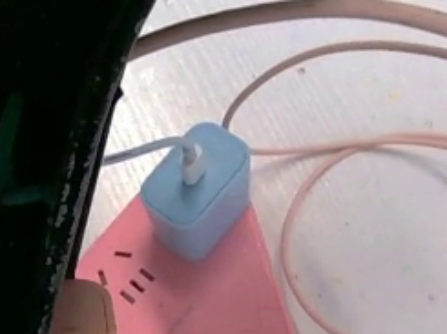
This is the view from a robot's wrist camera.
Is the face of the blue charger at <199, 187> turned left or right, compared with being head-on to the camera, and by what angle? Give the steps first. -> Normal (right, down, forward): [-0.01, -0.37, -0.93]
Result: Left by 2°.
